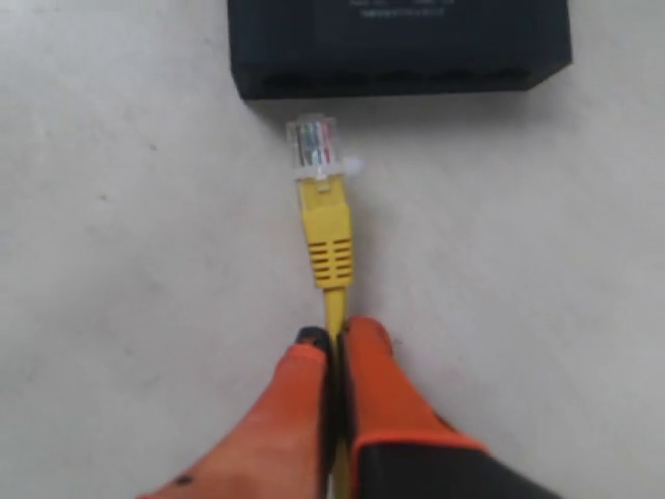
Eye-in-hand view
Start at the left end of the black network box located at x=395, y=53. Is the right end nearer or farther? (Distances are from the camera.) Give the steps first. Ends: right x=572, y=51; left x=230, y=54
Axis, left to right (right, down, forward): [0.99, -0.04, 0.10]
Result: Farther
